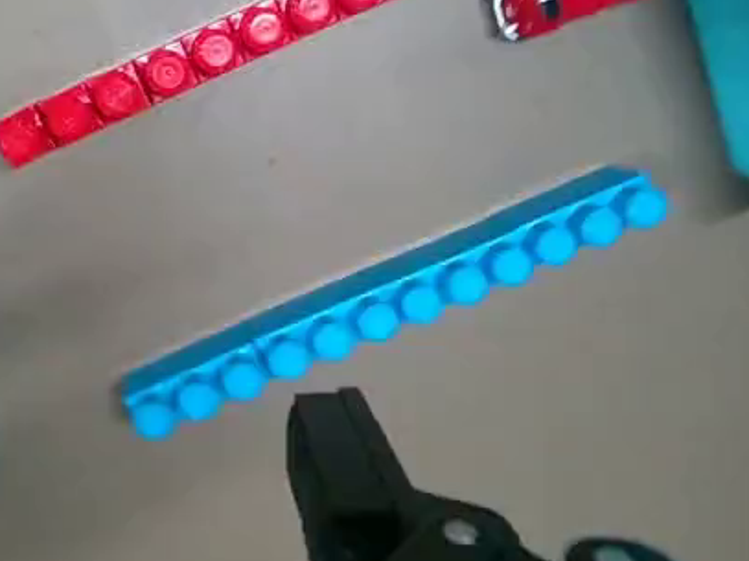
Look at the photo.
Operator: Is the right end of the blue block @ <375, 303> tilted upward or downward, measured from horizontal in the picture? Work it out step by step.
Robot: Ends: right <656, 181>; left <125, 410>
Result: up
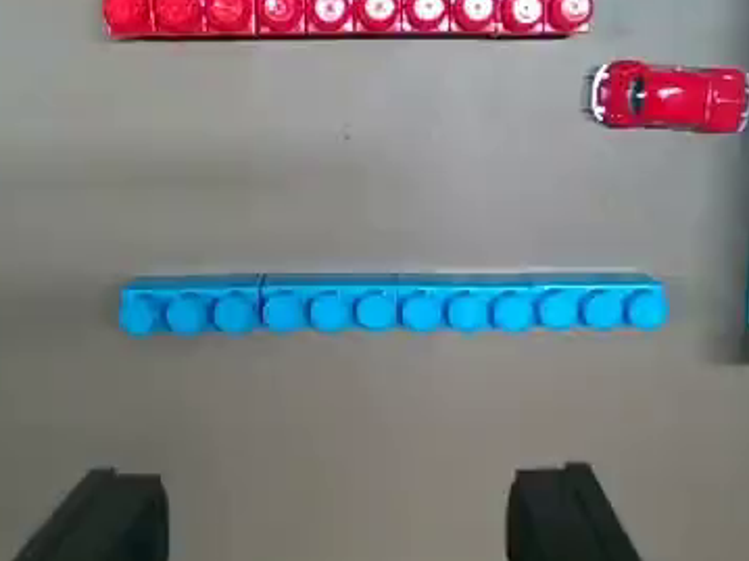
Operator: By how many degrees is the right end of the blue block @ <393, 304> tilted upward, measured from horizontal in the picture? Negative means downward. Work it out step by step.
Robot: Ends: right <666, 301>; left <120, 305>
Result: 0
